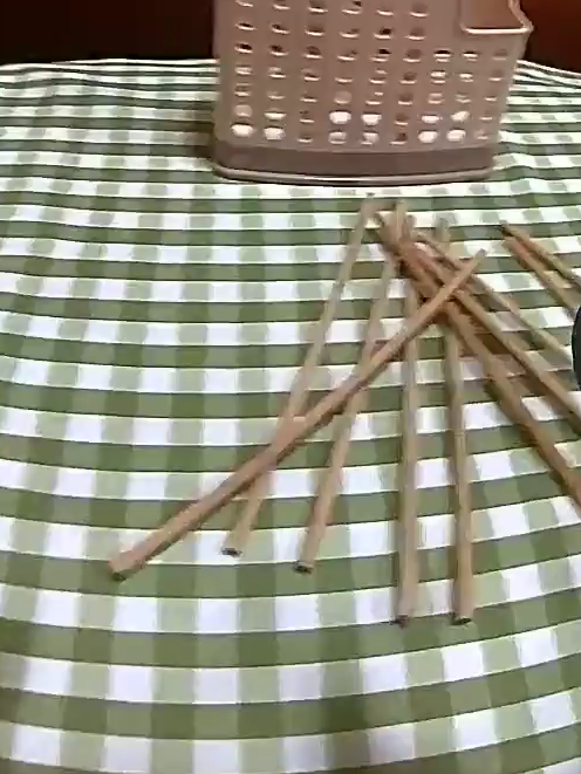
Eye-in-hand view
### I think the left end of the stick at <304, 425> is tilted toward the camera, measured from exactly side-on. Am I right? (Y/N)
Y

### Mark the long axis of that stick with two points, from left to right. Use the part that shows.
<114, 574> and <482, 260>

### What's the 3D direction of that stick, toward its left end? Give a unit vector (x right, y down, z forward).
[-0.68, 0.58, -0.45]

